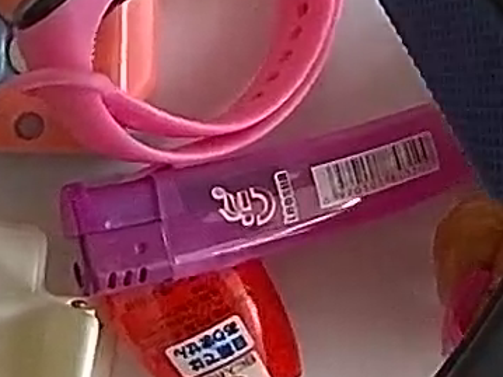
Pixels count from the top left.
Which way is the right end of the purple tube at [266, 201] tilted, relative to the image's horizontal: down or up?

Up

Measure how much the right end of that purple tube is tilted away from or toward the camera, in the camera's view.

27° away from the camera

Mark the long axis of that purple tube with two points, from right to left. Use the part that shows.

[460, 131] and [66, 248]

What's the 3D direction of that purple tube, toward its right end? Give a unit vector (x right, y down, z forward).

(0.88, -0.23, 0.41)

